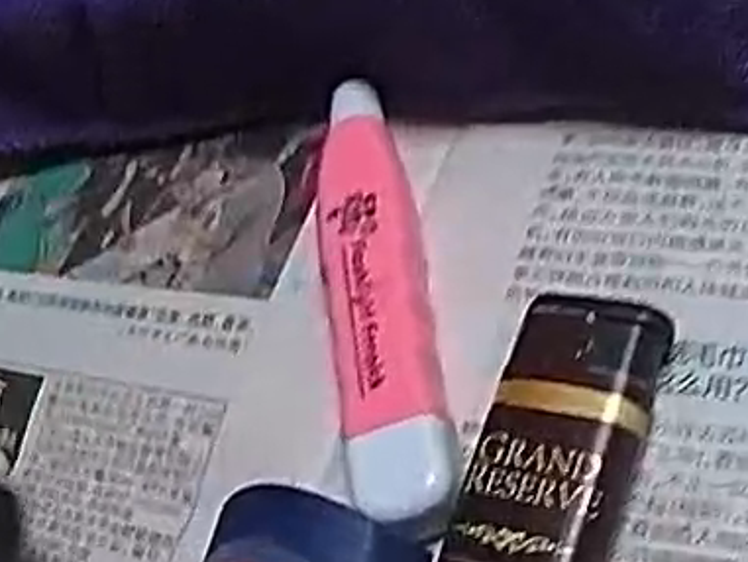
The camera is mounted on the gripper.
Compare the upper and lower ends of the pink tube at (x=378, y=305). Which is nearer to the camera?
lower
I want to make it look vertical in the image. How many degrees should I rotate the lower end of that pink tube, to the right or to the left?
turn it left by 8 degrees
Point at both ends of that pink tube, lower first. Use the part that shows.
(x=415, y=527) and (x=351, y=82)
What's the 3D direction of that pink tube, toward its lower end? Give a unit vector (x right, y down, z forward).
[0.11, 0.77, -0.63]
